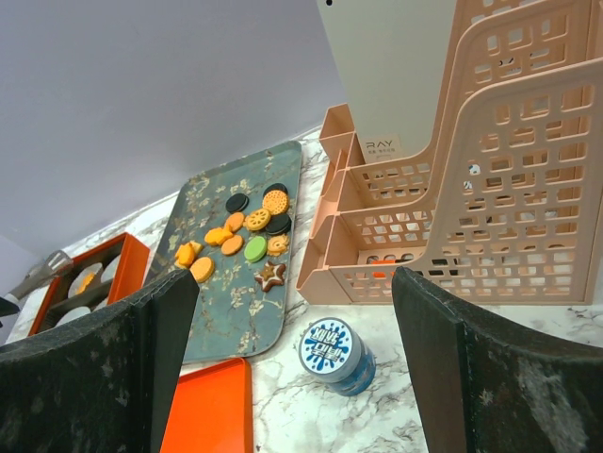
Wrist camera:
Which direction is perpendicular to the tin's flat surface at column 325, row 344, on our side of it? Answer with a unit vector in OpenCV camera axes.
(-0.44, -0.59, -0.67)
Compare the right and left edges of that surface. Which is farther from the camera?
the left edge
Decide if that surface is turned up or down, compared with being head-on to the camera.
up
